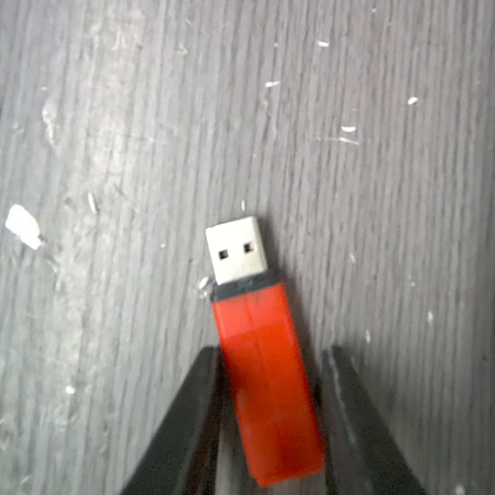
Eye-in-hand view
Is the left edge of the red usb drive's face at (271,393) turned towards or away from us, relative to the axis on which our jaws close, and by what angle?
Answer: Away from us by 2 degrees.
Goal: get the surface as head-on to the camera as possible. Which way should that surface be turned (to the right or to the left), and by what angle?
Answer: Turn it to the right by 3 degrees.
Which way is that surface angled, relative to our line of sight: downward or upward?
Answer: Downward.
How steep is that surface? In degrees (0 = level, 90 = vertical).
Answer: 1 degree.
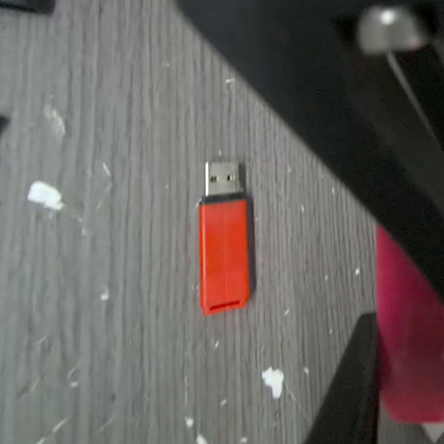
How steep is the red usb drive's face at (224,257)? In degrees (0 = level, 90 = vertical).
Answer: 1 degree.
